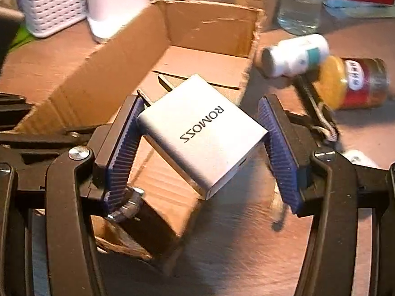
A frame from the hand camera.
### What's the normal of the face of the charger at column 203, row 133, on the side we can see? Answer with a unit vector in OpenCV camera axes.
x=-0.01, y=-0.32, z=-0.95

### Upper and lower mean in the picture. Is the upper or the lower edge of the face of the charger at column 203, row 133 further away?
upper

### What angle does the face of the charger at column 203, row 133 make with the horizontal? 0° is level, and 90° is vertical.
14 deg

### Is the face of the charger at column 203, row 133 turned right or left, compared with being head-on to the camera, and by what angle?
0 deg

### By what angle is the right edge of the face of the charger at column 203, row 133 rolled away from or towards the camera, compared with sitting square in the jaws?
0 deg

